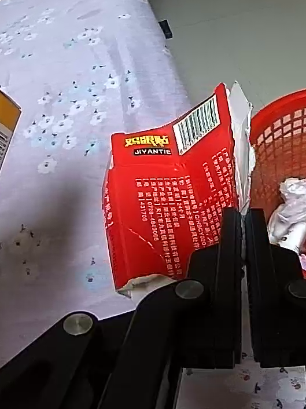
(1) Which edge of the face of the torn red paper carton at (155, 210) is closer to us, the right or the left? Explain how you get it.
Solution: Normal (right, down, forward): [-0.18, -0.45, -0.88]
Result: the right edge
